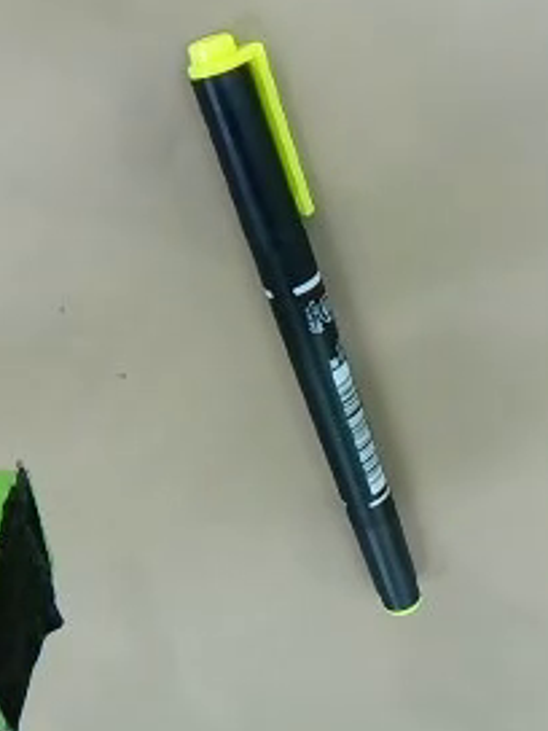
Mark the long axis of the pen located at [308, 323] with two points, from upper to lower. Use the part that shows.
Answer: [214, 34] and [401, 613]
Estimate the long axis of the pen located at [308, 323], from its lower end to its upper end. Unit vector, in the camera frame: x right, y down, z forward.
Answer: [-0.29, -0.84, -0.46]
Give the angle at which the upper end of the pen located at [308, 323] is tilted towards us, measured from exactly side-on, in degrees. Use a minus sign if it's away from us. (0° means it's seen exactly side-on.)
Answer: 29
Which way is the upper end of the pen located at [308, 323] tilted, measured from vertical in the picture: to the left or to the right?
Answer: To the left.
